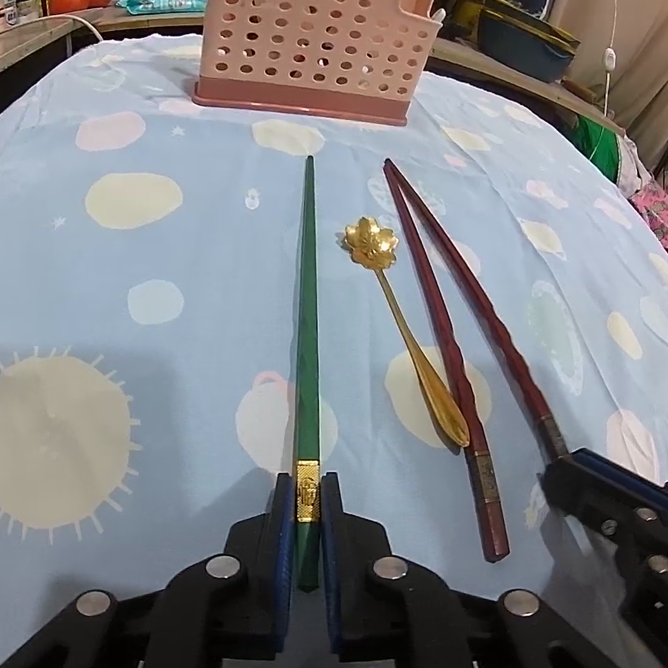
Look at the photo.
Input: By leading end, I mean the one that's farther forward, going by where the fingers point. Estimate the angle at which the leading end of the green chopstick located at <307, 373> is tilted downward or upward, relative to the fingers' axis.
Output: Up by 39 degrees
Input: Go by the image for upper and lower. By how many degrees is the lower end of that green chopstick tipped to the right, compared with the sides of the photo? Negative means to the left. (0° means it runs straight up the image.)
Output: 0
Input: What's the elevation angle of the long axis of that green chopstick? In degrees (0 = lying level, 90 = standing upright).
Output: 2 degrees
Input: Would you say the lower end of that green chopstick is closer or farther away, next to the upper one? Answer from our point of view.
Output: Closer
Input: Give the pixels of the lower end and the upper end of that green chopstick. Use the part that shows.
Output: <306, 590> and <308, 156>
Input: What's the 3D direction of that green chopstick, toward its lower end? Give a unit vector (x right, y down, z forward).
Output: x=0.03, y=0.76, z=-0.65
